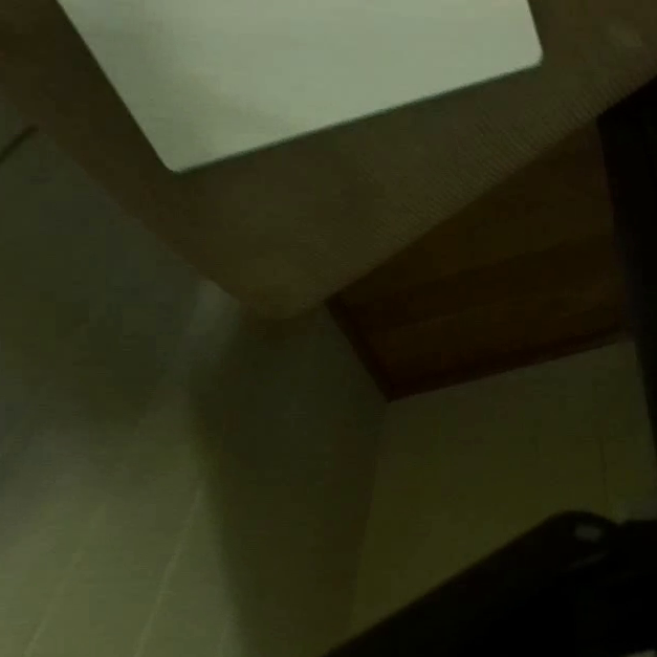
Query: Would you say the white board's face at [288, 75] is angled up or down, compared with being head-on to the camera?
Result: Down.
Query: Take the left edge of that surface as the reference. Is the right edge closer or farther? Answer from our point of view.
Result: Closer.
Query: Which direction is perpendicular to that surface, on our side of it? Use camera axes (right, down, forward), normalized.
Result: [-0.21, 0.61, -0.77]
